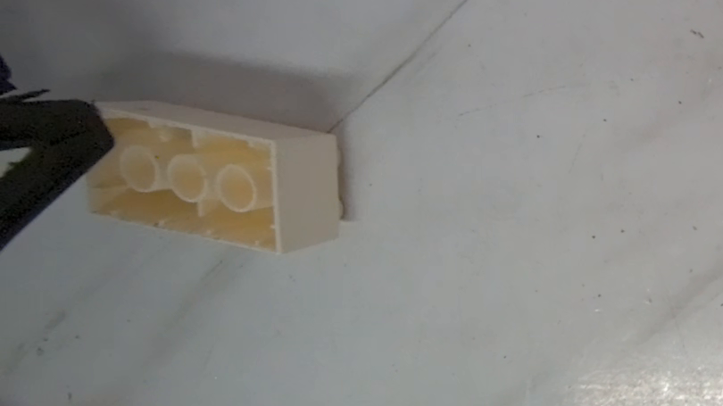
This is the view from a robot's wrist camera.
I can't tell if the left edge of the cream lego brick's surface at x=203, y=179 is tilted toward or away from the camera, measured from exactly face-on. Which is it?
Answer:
away from the camera
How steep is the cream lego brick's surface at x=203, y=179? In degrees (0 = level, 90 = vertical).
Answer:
2 degrees
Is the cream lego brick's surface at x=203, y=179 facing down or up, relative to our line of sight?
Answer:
down
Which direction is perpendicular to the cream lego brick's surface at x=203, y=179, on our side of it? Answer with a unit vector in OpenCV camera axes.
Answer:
x=-0.70, y=0.17, z=-0.70
